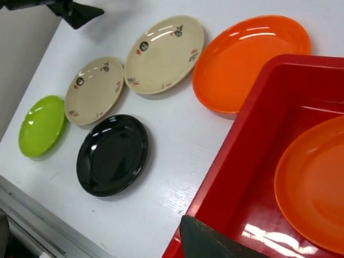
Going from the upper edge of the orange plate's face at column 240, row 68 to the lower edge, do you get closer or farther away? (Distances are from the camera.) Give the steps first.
Normal (right, down, forward): [-0.42, -0.43, -0.80]
Result: Closer.

